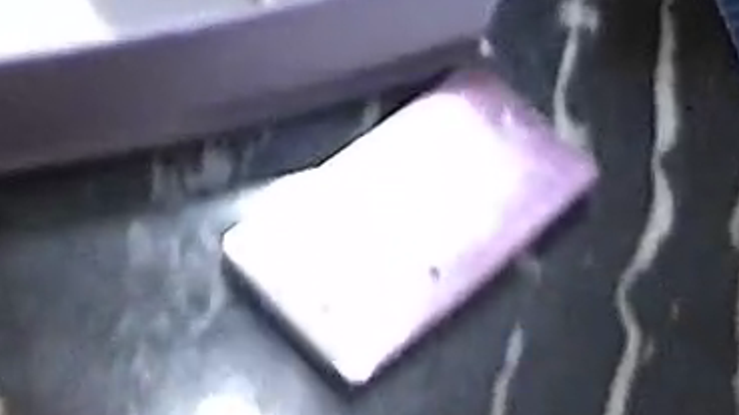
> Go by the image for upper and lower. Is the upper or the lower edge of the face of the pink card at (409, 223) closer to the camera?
Lower
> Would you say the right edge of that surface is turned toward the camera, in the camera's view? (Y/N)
N
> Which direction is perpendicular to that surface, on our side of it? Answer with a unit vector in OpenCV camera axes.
[0.11, -0.38, -0.92]
